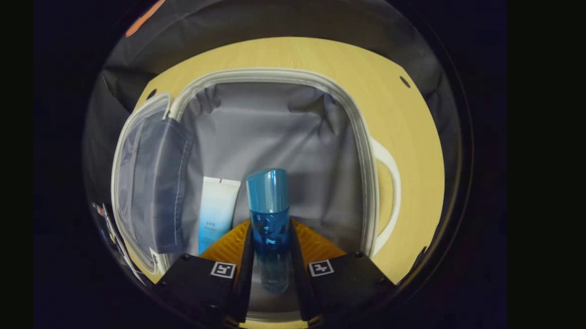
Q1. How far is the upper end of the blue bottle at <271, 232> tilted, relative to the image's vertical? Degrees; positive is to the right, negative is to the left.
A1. -2

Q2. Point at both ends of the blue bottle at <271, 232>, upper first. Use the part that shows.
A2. <269, 168> and <274, 292>

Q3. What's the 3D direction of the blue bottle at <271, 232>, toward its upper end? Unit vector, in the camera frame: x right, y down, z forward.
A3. x=-0.03, y=-1.00, z=-0.04

